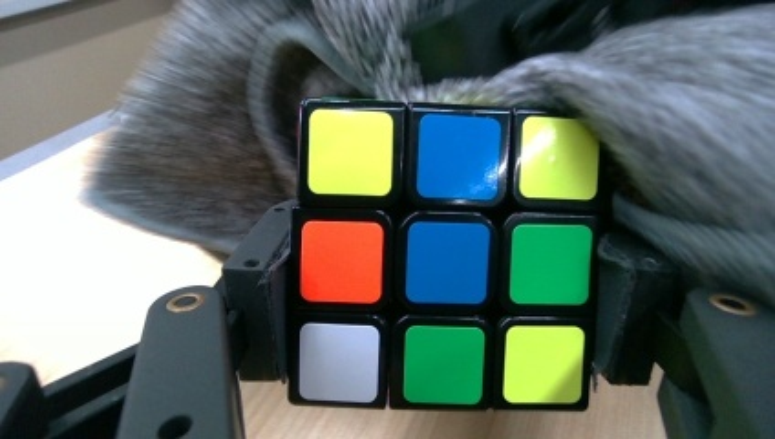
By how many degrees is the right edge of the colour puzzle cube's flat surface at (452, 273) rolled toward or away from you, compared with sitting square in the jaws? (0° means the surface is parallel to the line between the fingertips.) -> Toward me by 2 degrees.
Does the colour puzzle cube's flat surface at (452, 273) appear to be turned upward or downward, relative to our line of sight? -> Downward.
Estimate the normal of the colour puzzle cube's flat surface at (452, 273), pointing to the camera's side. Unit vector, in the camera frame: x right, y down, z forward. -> [-0.04, 0.08, -1.00]
